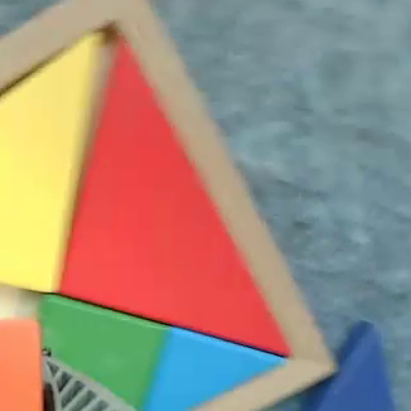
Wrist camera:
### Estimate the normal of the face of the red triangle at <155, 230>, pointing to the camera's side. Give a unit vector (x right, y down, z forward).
[0.28, 0.05, -0.96]

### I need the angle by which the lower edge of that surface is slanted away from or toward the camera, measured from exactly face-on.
Away from the camera by 5 deg

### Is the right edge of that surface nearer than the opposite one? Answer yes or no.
No

